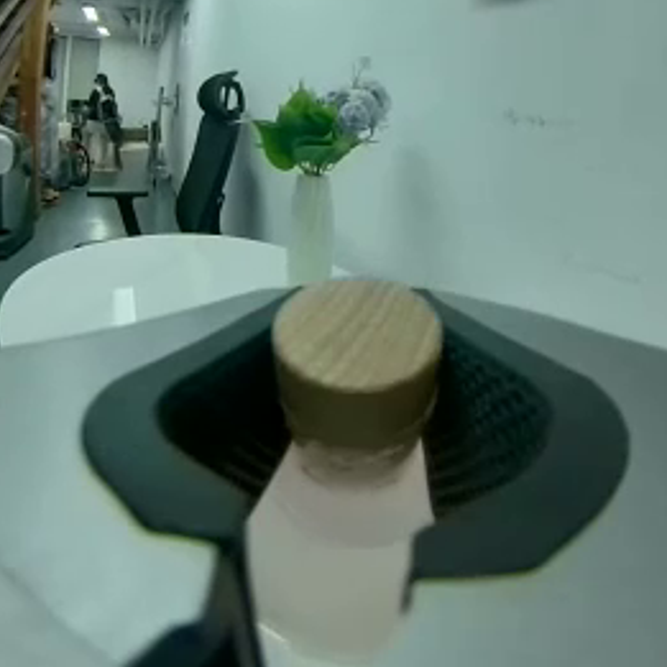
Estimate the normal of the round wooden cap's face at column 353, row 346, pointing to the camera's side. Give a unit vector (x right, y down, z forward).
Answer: x=0.00, y=-0.58, z=-0.81
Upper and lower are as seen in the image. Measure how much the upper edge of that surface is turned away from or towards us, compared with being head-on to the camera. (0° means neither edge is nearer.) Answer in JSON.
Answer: {"direction": "away", "degrees": 34}
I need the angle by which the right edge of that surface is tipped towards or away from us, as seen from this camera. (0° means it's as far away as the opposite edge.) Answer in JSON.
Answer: {"direction": "away", "degrees": 2}
